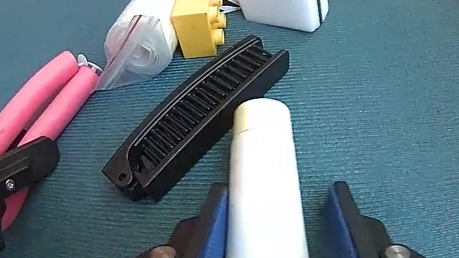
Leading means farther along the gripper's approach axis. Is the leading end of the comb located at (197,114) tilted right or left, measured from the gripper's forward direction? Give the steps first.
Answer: Ends: upper (275,38); lower (121,193)
Axis, lower to upper (right, down, forward): [0.64, -0.69, 0.34]
Fingers: [0.13, -0.32, 0.94]
Result: right
